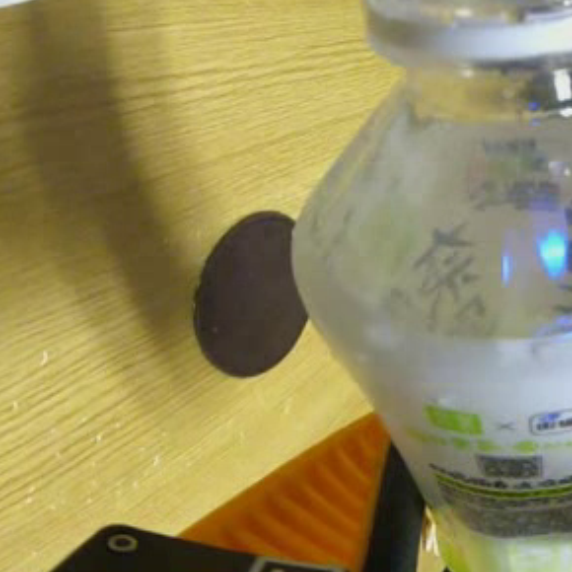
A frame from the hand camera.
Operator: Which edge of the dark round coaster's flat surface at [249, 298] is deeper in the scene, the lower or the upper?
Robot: the lower edge
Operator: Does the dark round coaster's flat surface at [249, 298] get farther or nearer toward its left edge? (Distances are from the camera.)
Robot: nearer
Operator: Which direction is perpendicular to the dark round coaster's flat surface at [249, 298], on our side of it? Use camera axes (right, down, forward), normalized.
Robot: [0.75, 0.17, -0.64]
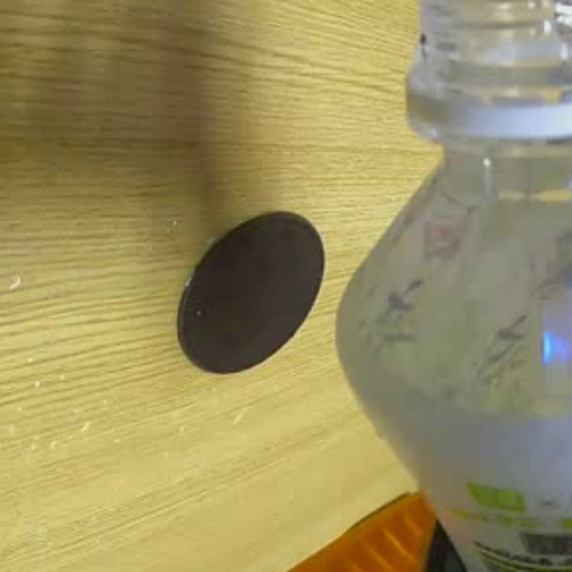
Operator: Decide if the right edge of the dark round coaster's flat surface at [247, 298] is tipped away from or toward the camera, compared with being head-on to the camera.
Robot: away
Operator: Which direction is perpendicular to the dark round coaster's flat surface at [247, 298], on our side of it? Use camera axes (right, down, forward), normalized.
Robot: [0.67, 0.40, -0.63]
